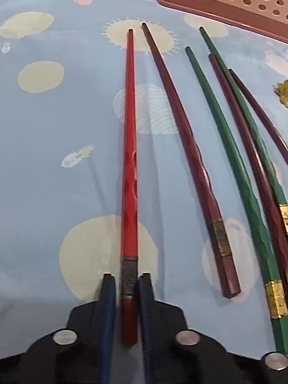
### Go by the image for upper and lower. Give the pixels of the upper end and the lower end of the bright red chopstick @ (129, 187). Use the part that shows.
(130, 29) and (128, 346)

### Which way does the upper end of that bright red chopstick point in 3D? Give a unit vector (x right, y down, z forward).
(-0.02, -0.87, 0.49)

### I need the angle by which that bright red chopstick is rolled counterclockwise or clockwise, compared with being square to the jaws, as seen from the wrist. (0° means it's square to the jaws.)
1° clockwise

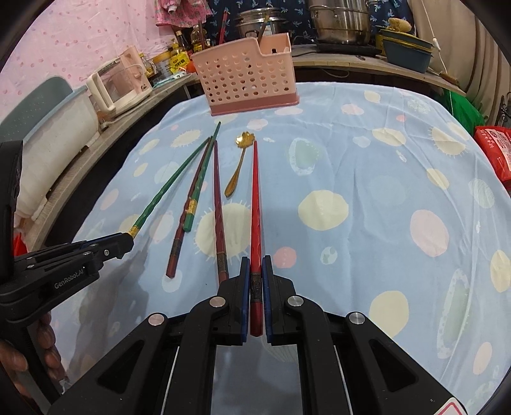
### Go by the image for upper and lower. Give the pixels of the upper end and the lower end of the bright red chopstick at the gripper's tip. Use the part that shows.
(255, 140) and (256, 336)

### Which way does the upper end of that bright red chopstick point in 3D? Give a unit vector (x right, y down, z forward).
(0.00, -0.61, 0.79)

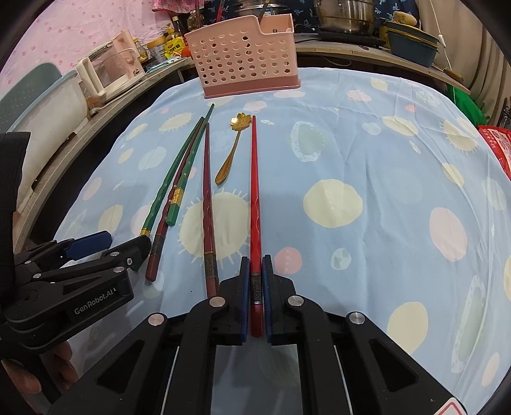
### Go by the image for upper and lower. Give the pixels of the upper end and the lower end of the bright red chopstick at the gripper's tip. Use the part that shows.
(253, 116) and (257, 336)

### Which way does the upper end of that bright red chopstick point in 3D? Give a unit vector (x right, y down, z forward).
(-0.01, -0.77, 0.64)

